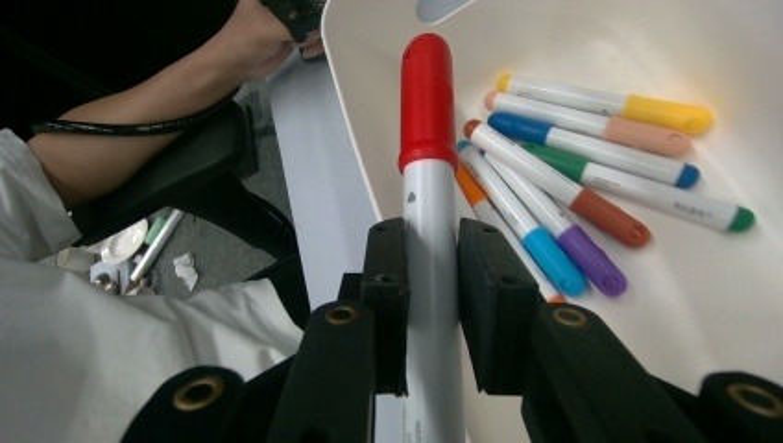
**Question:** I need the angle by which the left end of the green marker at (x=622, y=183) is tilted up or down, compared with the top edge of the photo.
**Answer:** 19 degrees up.

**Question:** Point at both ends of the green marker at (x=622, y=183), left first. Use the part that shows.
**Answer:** (x=522, y=148) and (x=749, y=228)

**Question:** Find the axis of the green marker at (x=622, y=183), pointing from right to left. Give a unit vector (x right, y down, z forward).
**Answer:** x=-0.83, y=-0.40, z=0.38

